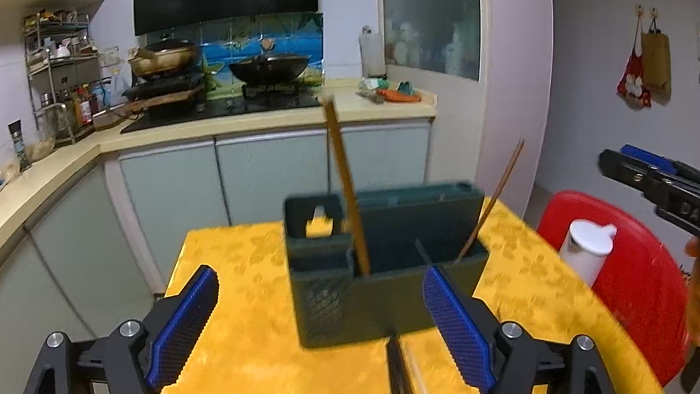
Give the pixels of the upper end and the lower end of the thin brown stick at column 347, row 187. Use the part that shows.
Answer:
column 326, row 99 and column 367, row 276
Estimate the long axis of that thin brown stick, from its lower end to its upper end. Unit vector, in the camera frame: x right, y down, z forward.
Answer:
(-0.17, -0.76, -0.62)
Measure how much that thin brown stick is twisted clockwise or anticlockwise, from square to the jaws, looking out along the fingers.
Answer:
16° anticlockwise
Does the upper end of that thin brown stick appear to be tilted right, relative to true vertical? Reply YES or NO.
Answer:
NO
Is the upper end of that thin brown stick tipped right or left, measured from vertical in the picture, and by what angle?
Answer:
13° left
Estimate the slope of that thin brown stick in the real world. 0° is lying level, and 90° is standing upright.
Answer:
75°
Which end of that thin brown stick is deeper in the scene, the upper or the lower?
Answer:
The lower end
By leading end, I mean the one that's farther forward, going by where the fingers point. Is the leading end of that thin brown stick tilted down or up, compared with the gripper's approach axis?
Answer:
Down
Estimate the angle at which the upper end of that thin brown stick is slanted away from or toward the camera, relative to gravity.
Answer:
11° toward the camera
